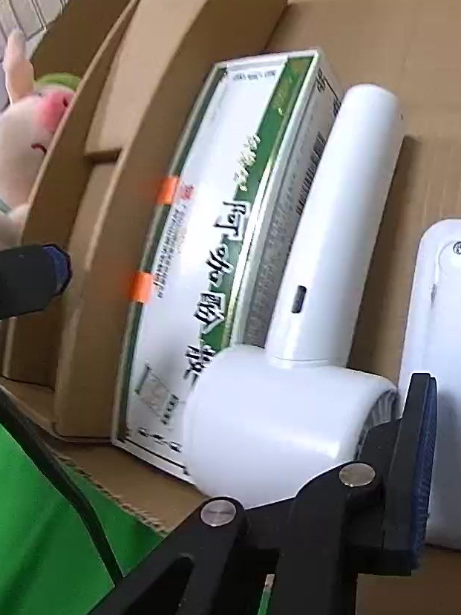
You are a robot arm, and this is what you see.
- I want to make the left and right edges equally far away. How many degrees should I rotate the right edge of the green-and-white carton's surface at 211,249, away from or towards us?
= Turn it away from us by 40°.
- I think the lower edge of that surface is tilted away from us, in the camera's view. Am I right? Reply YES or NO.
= NO
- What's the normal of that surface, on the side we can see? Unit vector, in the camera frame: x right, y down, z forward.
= x=-0.58, y=-0.20, z=-0.79
